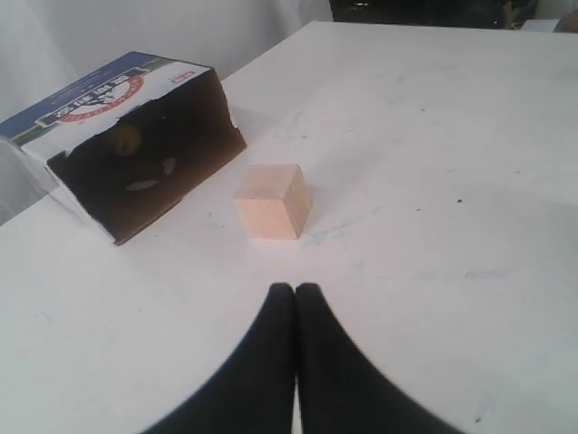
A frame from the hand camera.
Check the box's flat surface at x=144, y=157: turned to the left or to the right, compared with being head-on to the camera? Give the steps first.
Normal (right, down, forward): x=0.70, y=0.31, z=-0.64
Result: to the right

